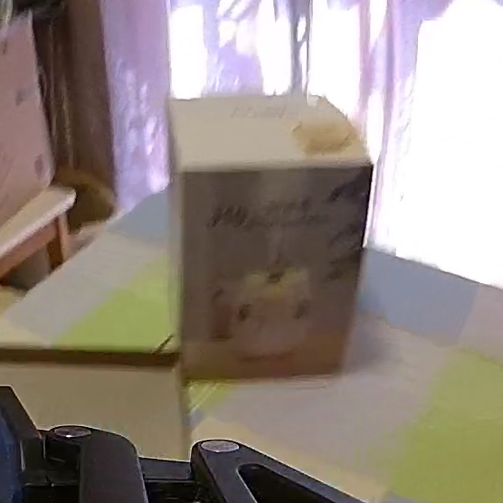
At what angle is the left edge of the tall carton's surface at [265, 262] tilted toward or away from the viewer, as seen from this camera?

toward the viewer by 12 degrees

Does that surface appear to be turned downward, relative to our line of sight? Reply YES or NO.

YES

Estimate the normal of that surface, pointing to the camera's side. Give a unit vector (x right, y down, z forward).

(0.16, 0.54, -0.83)

